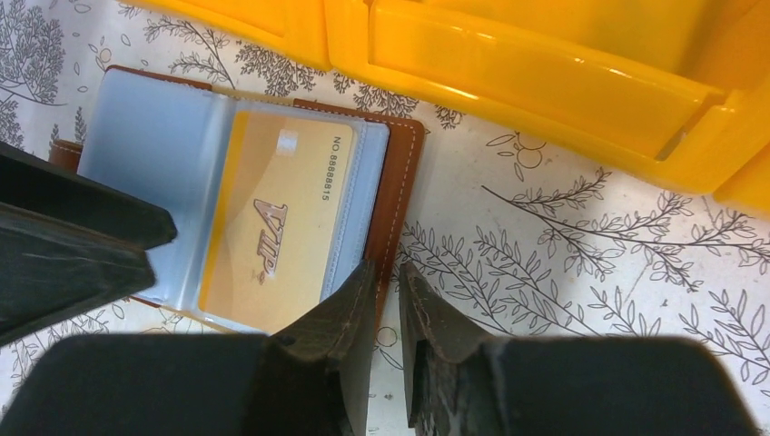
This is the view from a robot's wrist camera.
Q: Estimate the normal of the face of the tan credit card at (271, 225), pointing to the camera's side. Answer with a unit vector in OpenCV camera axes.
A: (-0.26, -0.06, -0.96)
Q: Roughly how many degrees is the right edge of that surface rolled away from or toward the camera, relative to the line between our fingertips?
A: Toward by 14°
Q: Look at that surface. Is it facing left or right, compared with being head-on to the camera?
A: Left
